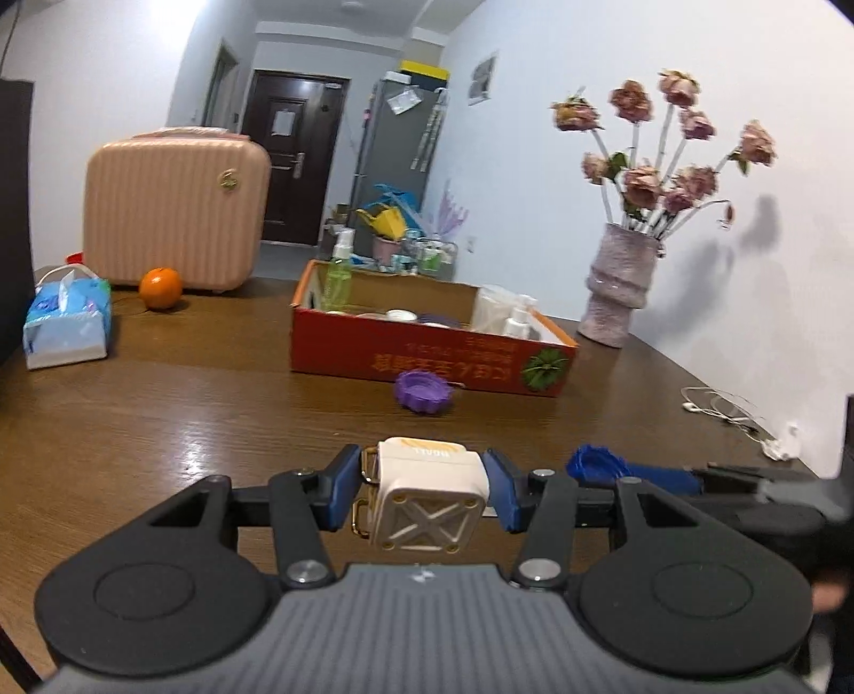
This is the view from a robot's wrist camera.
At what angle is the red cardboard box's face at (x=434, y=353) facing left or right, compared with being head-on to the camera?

13° right

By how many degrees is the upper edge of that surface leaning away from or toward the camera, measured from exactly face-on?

27° toward

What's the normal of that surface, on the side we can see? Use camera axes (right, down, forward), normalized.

[0.18, 0.44, -0.88]

